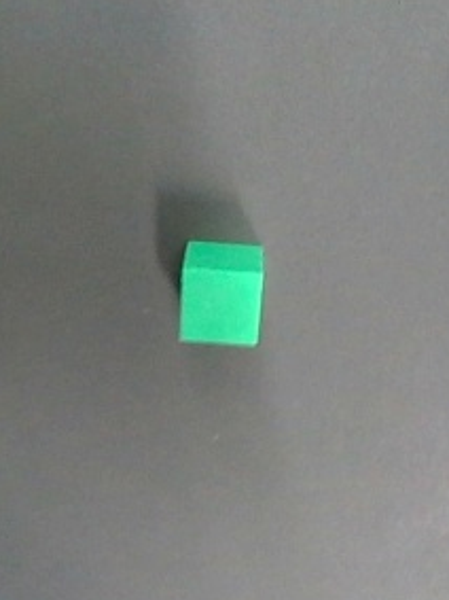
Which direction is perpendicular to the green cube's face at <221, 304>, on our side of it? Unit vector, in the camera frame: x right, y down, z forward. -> [-0.01, 0.34, -0.94]
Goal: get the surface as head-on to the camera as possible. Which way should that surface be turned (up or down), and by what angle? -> Turn it up by 20 degrees.
